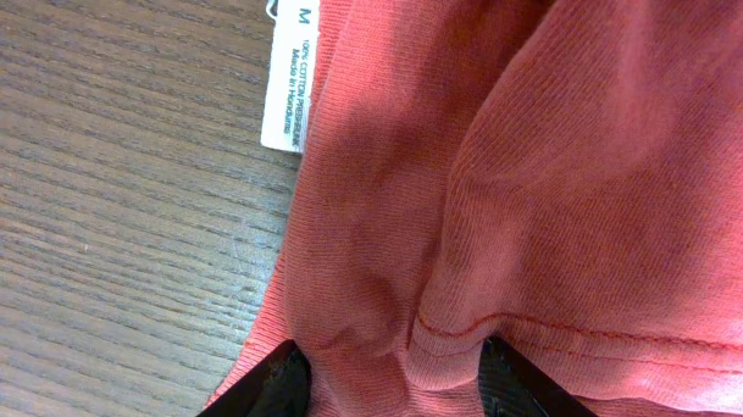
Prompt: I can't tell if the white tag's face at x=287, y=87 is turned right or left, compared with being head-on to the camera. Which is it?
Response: left

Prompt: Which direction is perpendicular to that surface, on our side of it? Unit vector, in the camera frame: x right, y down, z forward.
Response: [-0.12, 0.24, -0.96]

